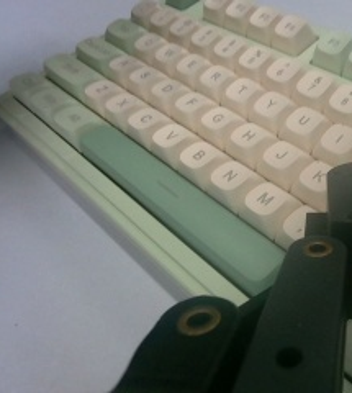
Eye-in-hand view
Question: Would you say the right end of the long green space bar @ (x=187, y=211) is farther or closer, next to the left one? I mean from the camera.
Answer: Closer

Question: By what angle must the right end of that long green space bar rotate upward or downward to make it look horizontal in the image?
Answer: Turn it up by 38°

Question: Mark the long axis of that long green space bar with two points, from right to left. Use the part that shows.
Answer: (x=274, y=279) and (x=86, y=131)

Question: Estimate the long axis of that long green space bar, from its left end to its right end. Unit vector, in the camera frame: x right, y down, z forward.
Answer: x=0.55, y=0.46, z=-0.70

